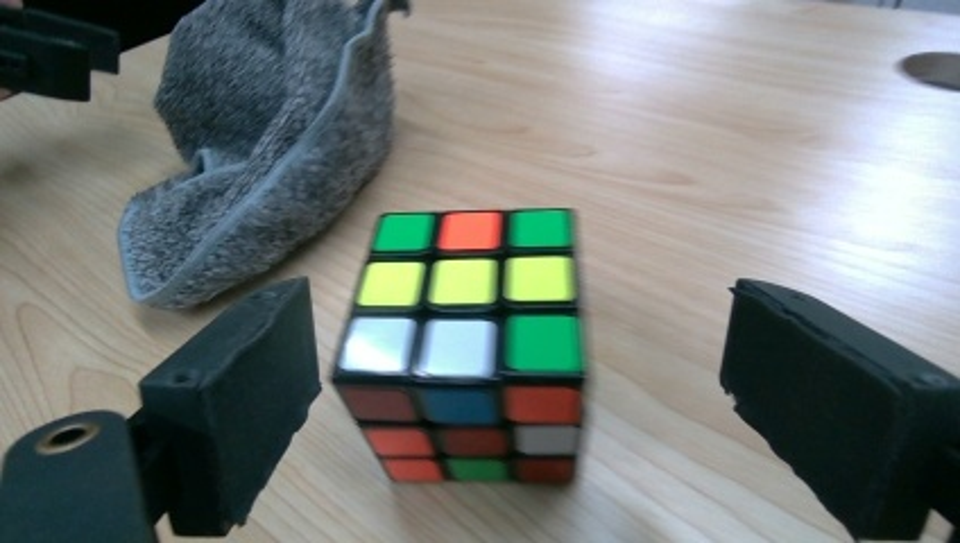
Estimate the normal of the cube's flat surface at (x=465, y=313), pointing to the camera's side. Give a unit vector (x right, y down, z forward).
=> (-0.10, -0.68, -0.73)
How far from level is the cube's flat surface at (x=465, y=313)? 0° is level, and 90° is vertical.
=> 0 degrees
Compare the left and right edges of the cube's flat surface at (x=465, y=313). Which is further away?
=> Left
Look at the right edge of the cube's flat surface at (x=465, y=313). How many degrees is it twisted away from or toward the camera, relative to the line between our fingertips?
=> Toward by 6 degrees
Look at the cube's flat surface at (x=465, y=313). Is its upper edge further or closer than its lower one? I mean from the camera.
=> Further
